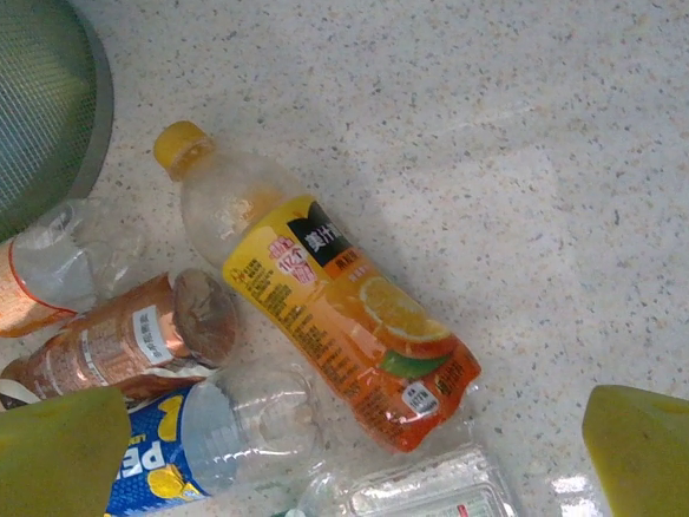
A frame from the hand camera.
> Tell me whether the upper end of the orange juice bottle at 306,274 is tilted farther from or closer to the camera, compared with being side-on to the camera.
farther from the camera
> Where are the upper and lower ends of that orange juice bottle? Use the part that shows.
170,125 and 442,423
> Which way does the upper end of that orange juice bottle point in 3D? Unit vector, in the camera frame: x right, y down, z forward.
x=-0.68, y=-0.71, z=0.20
